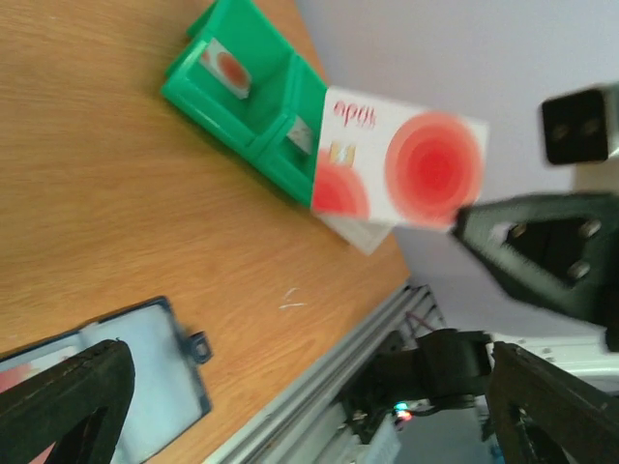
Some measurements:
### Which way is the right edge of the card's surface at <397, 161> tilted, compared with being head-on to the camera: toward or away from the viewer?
away

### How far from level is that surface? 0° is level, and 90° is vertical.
45°

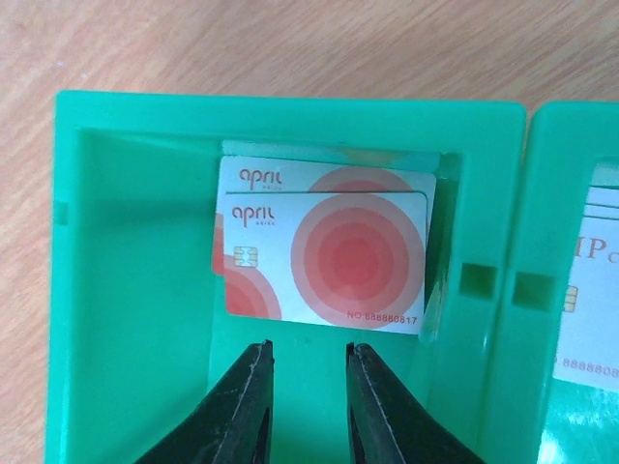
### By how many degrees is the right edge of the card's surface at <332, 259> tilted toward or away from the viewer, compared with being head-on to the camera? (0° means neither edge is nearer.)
15° toward

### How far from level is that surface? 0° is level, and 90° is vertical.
1°

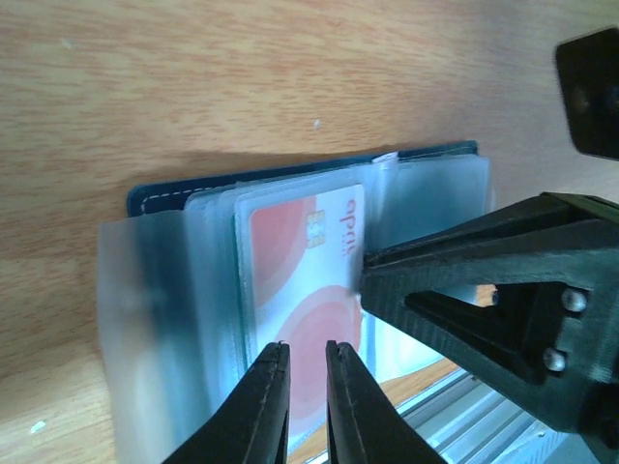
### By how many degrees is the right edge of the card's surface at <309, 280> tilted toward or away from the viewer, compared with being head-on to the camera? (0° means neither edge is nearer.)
40° away

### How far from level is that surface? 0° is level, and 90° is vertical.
3°

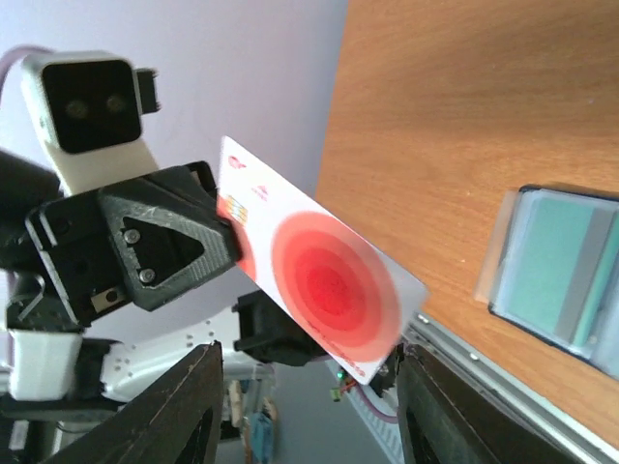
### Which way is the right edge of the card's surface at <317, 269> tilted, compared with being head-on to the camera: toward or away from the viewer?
toward

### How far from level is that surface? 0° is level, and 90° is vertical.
33°

